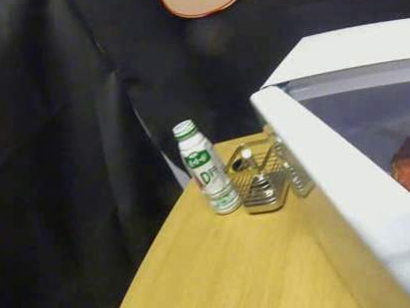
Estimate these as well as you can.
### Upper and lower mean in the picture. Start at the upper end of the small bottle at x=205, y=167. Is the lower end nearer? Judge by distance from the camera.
no

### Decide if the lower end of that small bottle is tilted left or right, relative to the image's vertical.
right

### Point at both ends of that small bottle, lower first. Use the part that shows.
x=231, y=211 and x=181, y=122

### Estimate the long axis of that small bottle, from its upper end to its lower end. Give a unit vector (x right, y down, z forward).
x=0.44, y=0.88, z=0.17

